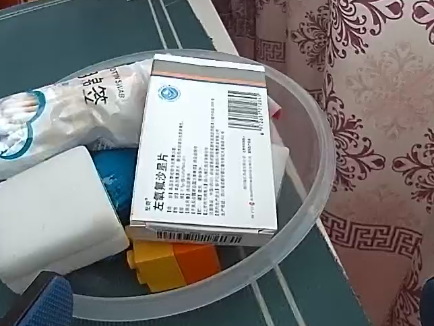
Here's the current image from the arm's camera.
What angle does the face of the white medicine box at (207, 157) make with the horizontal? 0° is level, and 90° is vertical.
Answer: 18 degrees
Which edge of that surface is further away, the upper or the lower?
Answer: The upper edge
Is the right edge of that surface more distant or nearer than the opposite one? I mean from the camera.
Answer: More distant
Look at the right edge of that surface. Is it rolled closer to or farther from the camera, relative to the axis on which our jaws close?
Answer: Farther from the camera
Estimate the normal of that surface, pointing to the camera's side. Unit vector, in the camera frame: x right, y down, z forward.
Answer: x=0.15, y=-0.54, z=-0.83
